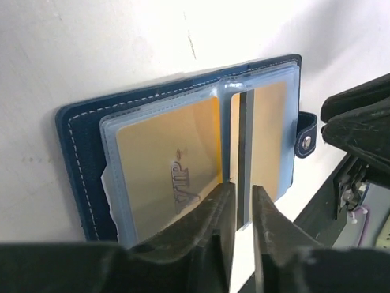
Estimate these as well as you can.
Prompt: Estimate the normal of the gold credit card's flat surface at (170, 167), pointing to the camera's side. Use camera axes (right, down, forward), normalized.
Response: x=0.64, y=0.26, z=-0.72

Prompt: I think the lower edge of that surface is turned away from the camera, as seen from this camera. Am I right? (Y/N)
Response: Y

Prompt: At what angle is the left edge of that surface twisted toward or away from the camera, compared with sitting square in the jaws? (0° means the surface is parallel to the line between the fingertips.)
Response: toward the camera by 51°

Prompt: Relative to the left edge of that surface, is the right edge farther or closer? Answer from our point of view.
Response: farther

